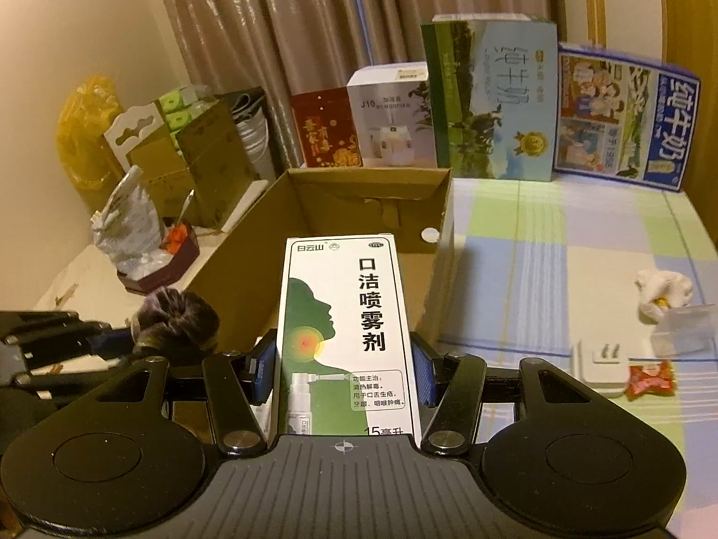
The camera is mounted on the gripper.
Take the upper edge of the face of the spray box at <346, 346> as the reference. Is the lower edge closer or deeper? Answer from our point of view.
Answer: Closer.
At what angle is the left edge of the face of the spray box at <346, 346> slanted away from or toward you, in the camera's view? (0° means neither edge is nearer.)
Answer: 2° away.
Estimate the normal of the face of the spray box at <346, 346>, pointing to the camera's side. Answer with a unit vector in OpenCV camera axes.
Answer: (-0.01, -0.61, -0.79)
